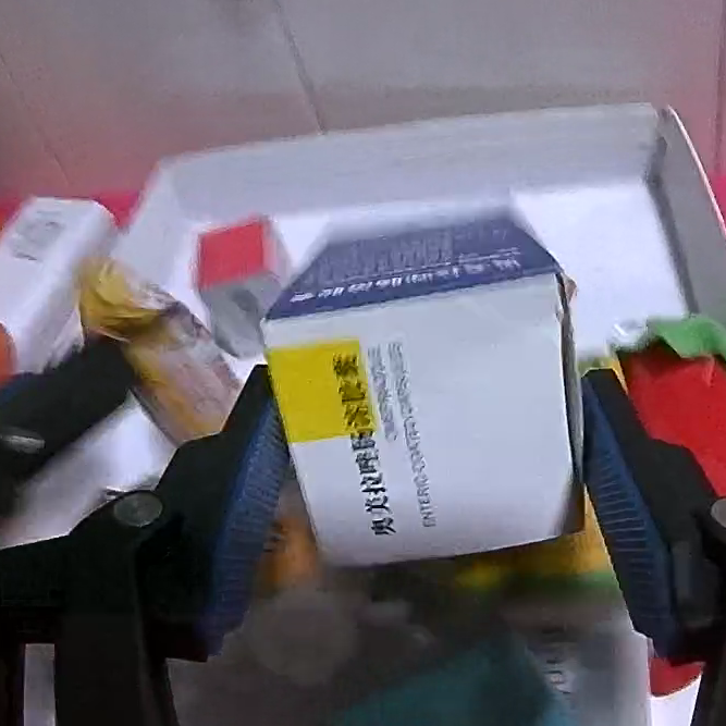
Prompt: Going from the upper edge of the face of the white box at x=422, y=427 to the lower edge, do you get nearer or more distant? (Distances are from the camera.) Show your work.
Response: Normal (right, down, forward): [-0.10, 0.34, -0.93]
Result: more distant

